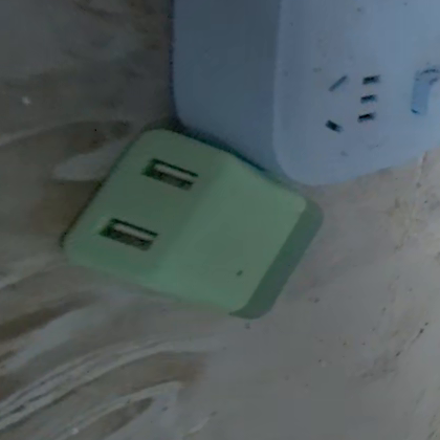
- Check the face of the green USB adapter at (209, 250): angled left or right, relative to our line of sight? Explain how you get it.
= Normal (right, down, forward): (0.70, 0.30, -0.65)
Result: right
